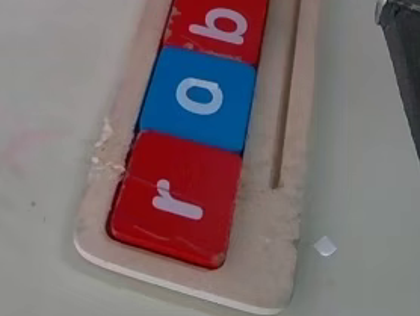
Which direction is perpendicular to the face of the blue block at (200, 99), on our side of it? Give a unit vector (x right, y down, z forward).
x=0.12, y=-0.41, z=-0.90
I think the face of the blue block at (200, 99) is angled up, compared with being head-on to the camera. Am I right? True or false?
true
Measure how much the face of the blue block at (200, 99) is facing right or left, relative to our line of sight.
7 degrees right
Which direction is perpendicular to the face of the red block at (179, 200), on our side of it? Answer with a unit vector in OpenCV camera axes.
x=0.13, y=-0.38, z=-0.91
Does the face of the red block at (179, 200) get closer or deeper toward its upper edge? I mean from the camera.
deeper
